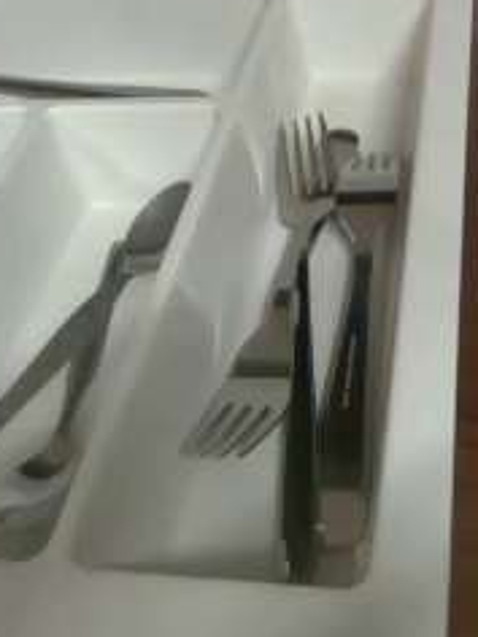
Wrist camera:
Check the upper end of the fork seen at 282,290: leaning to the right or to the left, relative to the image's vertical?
Right
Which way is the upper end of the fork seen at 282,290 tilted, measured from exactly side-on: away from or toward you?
Away
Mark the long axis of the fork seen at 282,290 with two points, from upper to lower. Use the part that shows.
324,117 and 240,468
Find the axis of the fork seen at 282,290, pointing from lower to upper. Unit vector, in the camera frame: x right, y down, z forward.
x=0.20, y=-0.71, z=0.67
